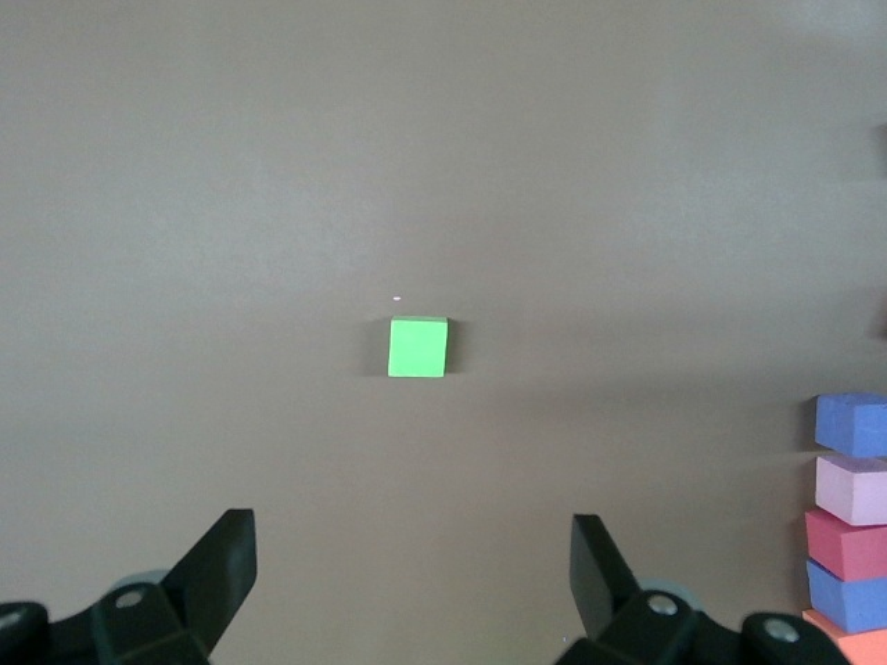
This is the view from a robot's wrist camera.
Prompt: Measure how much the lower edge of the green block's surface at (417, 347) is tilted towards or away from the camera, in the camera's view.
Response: away by 8°

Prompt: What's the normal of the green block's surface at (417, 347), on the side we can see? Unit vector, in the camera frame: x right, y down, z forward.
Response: [0.01, 0.11, -0.99]

